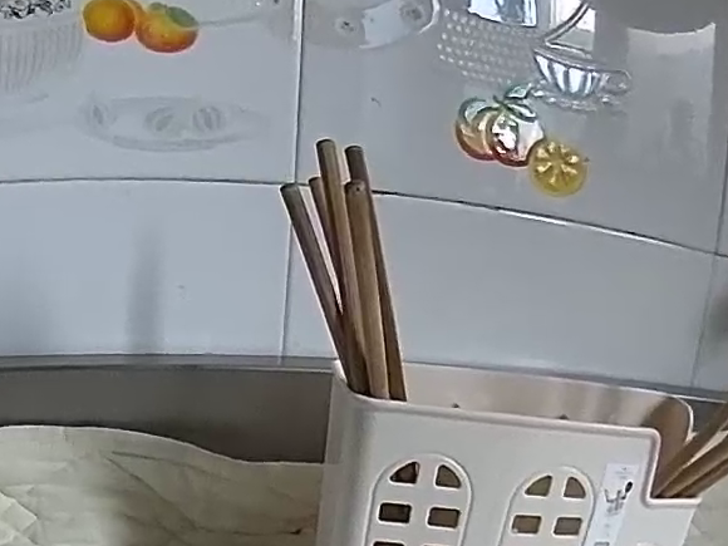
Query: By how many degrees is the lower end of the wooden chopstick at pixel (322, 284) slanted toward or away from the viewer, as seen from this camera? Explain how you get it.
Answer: Ends: lower (354, 387); upper (289, 182)
Axis, upper to lower (right, down, forward): x=0.24, y=0.88, z=0.42
Result: away from the viewer by 25°
